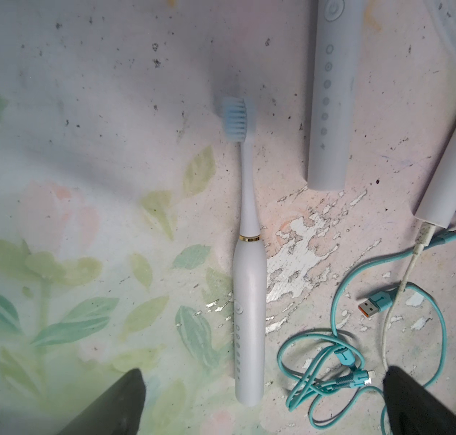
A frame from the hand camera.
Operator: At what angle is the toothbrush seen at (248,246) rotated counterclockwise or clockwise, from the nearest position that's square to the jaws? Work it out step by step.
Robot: Ends: upper (243,97); lower (253,406)
Axis, lower to upper (right, down, forward): [-0.05, -0.97, -0.25]
Fingers: [0.13, -0.40, 0.91]
Result: 0°.
